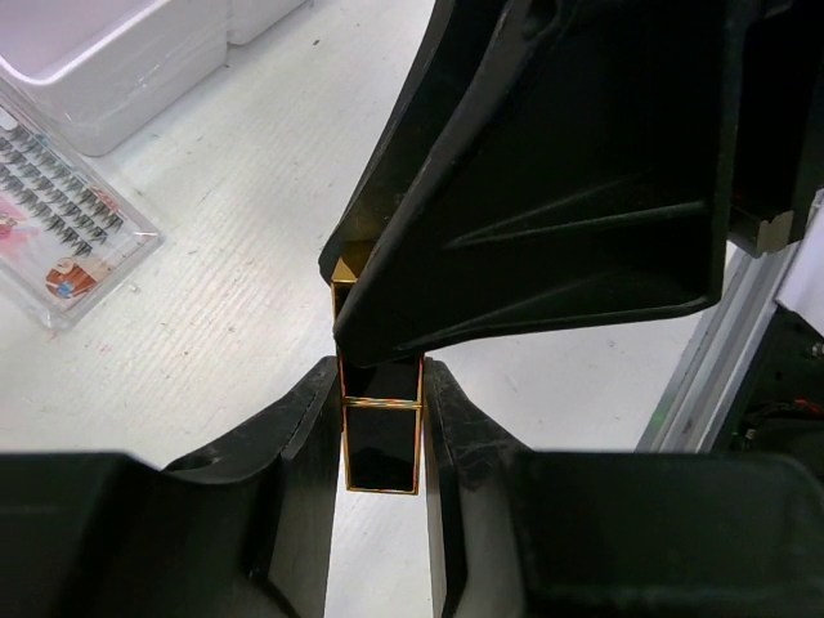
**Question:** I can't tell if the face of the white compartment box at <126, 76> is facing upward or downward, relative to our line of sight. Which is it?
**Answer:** down

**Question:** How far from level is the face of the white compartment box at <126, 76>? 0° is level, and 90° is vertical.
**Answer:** 90°

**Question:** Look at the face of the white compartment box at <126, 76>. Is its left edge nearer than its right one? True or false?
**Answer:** true

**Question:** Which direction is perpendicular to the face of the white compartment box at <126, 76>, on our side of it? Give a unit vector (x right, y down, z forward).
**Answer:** (0.70, 0.70, 0.15)

